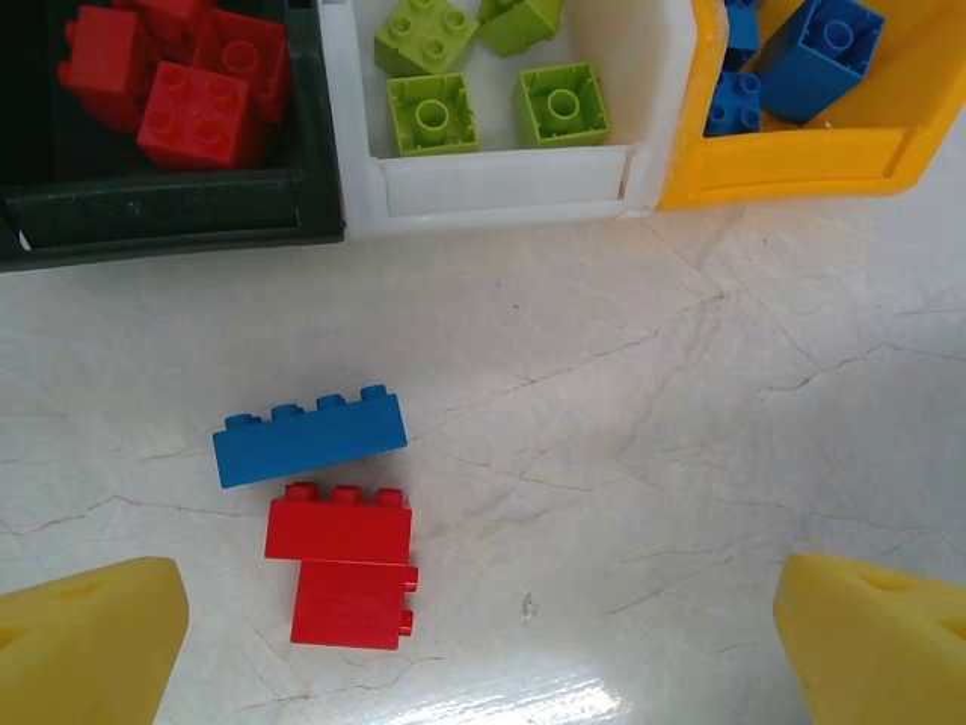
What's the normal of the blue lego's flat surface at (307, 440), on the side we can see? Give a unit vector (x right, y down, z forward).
x=0.15, y=-0.17, z=-0.98
